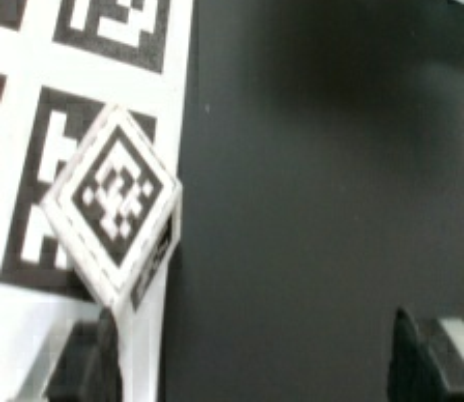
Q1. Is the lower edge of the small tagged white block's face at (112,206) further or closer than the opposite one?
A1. Closer.

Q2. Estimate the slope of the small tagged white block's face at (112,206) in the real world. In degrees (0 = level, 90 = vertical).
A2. 0°.

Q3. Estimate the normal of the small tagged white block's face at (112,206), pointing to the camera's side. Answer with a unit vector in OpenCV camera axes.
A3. (0.17, -0.39, -0.91)

